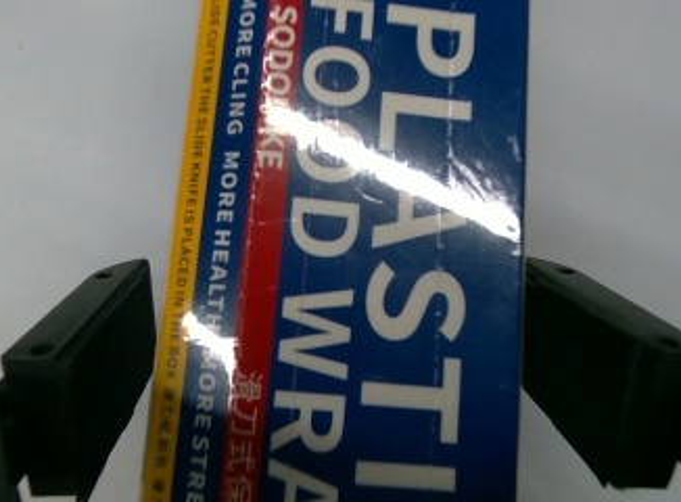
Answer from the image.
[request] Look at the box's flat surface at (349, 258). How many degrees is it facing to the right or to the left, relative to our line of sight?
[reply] right by 7 degrees
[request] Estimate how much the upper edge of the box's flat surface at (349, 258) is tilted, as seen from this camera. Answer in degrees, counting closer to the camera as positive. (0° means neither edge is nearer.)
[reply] -7
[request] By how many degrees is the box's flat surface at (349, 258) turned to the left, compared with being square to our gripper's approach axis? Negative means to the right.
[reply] 1
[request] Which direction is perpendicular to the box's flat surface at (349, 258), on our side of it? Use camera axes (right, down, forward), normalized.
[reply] (0.10, -0.13, -0.99)
